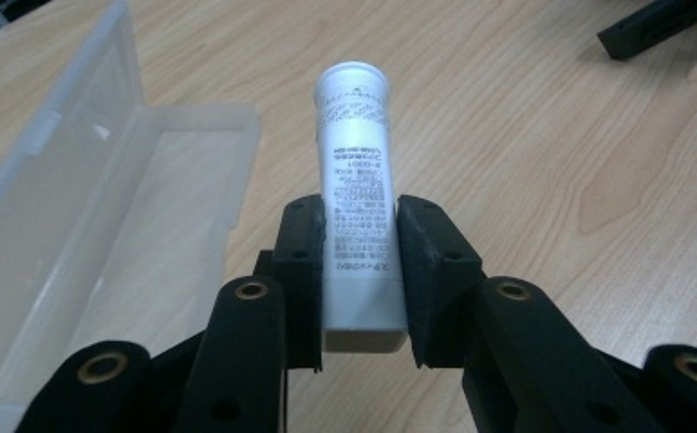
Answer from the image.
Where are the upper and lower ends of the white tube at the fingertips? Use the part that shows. (346, 62) and (370, 351)
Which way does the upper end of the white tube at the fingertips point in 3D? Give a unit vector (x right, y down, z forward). [-0.06, -0.91, 0.42]
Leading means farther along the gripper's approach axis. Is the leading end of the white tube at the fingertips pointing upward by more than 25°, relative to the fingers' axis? yes
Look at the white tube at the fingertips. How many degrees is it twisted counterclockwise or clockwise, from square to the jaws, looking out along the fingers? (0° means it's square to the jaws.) 3° counterclockwise
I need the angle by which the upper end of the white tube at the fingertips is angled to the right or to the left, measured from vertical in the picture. 5° to the left
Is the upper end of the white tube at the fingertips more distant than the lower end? yes
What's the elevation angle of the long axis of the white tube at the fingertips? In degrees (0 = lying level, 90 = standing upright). 7°
